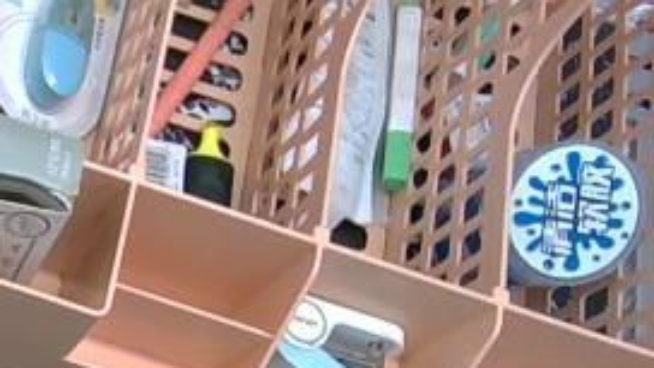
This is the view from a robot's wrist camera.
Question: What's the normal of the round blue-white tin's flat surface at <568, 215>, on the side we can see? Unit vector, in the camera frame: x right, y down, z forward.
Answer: [0.39, -0.11, -0.91]

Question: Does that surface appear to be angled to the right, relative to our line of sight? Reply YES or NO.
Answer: YES

